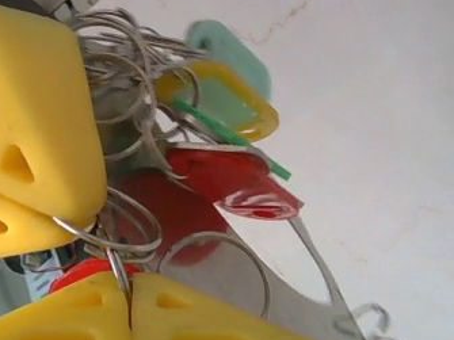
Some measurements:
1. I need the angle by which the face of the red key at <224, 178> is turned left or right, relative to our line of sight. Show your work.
Normal (right, down, forward): [0.40, 0.46, -0.79]
Result: right by 27 degrees
